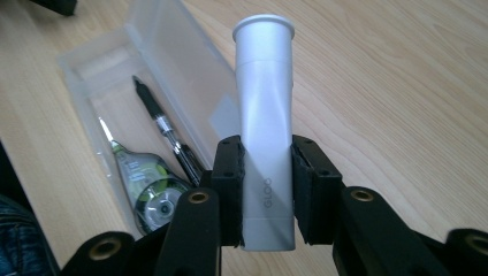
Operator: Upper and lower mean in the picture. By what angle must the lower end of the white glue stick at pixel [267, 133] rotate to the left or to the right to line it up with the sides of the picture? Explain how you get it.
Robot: Ends: lower [271, 250]; upper [261, 14]
Result: Turn it left by 2°
